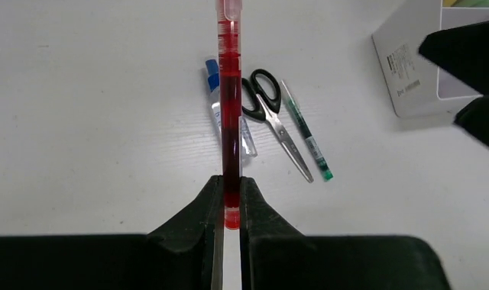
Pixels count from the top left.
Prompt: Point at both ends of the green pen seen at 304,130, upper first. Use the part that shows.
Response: 280,81 and 329,180

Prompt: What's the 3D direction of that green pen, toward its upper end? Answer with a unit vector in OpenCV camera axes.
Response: (-0.41, -0.89, 0.19)

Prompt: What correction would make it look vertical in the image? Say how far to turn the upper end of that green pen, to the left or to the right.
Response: Turn it right by 27°

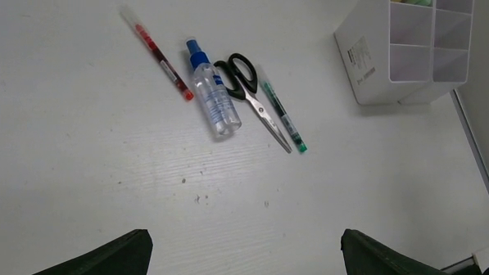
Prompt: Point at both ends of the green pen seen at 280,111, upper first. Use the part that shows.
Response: 256,67 and 304,151

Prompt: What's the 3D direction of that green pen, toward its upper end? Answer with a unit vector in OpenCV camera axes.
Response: (-0.47, -0.85, 0.26)

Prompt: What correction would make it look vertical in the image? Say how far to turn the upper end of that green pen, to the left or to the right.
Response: Turn it right by 29°

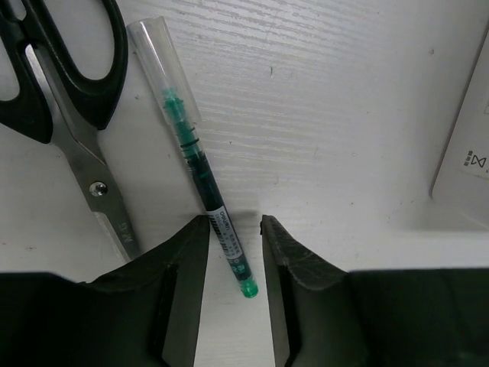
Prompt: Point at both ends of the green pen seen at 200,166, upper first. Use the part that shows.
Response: 145,19 and 250,298

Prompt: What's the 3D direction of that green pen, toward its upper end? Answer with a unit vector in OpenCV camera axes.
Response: (-0.29, -0.89, -0.34)

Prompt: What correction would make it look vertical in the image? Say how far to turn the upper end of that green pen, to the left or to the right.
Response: Turn it right by 21°

